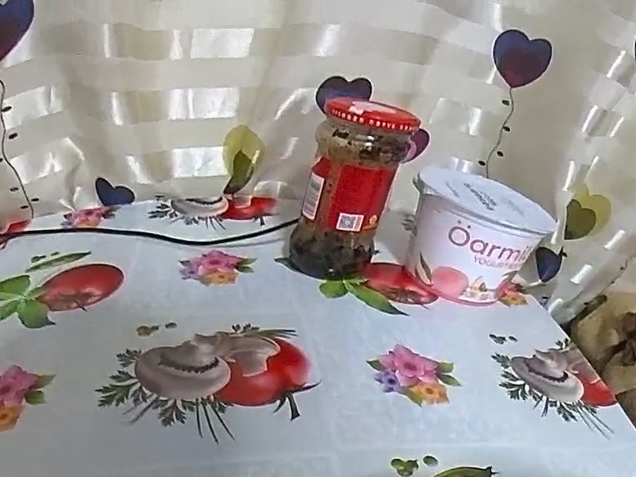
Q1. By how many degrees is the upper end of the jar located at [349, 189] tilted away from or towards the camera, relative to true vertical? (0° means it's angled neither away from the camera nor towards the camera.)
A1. towards by 1 degree

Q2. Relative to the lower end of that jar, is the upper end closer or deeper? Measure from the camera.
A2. closer

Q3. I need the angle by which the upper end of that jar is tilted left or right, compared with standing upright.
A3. right by 1 degree

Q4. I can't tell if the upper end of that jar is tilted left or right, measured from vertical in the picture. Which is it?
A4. right

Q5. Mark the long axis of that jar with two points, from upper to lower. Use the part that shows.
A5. [380, 103] and [322, 277]

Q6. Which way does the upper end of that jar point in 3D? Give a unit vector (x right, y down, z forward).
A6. (0.20, -0.89, -0.41)

